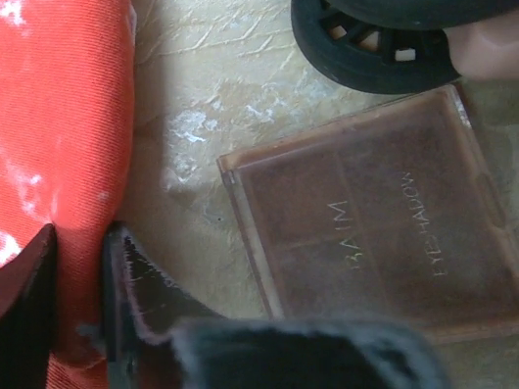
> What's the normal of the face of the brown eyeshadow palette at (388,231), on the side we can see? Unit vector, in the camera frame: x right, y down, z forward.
x=-0.06, y=0.11, z=-0.99
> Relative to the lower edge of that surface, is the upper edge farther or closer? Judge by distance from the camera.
Closer.
